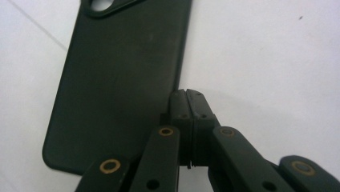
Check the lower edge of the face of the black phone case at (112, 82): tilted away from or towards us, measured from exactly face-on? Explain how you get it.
Normal (right, down, forward): (-0.11, -0.12, -0.99)
Result: Towards us.
